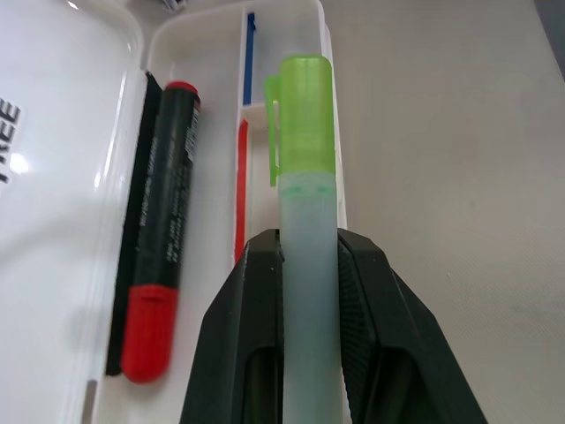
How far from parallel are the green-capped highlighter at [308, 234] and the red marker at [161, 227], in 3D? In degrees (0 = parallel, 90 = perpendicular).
3°
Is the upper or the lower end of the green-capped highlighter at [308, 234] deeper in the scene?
the upper end
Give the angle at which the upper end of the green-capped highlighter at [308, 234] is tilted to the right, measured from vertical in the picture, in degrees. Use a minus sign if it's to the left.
-2
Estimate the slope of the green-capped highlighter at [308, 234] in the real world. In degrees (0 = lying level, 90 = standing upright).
3°
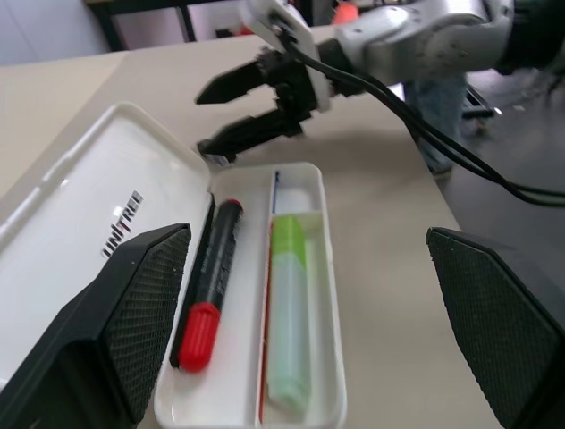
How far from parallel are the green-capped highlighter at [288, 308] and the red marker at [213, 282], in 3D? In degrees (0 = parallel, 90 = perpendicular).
4°
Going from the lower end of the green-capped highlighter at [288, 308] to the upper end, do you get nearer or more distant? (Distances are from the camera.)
more distant
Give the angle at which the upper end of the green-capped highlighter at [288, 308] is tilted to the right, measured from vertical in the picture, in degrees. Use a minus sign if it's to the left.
1
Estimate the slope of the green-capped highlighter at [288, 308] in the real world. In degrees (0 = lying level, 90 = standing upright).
4°
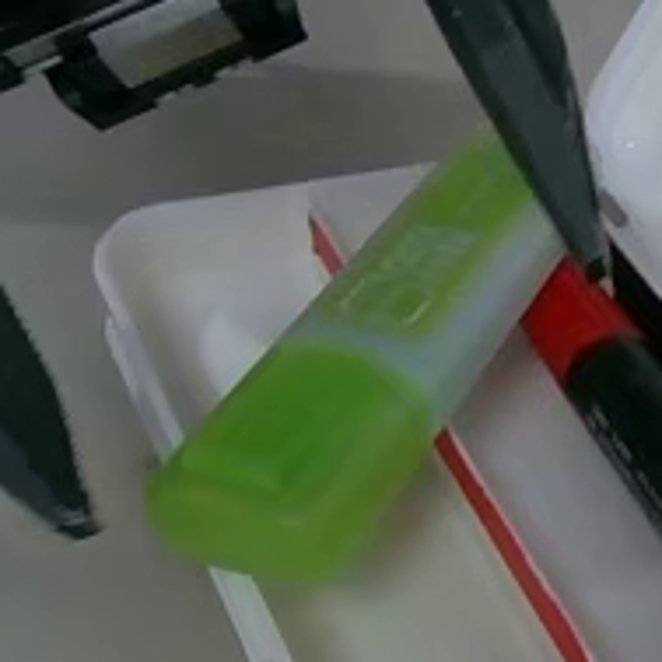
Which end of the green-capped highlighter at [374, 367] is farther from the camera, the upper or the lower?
the upper end
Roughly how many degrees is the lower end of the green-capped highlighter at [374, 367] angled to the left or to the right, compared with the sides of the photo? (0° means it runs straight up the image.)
36° to the left
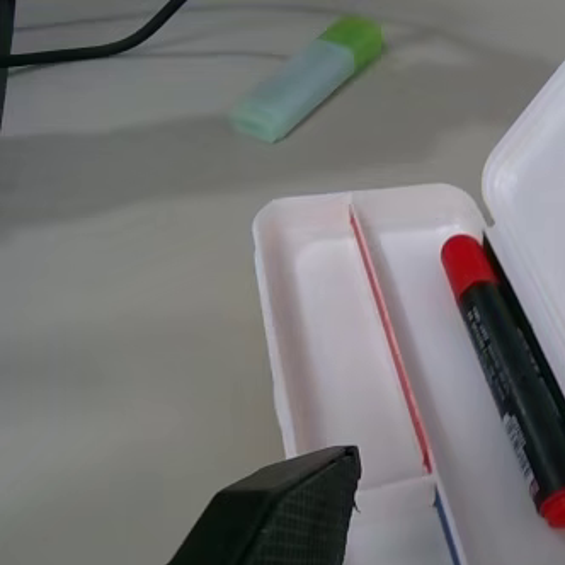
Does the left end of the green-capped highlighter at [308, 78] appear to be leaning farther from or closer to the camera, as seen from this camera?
closer to the camera
